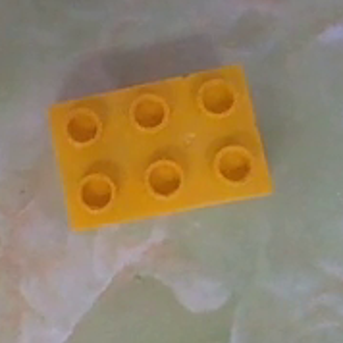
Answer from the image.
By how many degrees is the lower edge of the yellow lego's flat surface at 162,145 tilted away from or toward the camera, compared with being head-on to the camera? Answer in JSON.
{"direction": "toward", "degrees": 6}
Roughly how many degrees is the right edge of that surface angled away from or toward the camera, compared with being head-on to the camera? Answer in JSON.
{"direction": "away", "degrees": 3}
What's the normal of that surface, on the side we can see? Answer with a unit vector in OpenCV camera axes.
x=0.07, y=-0.07, z=-1.00
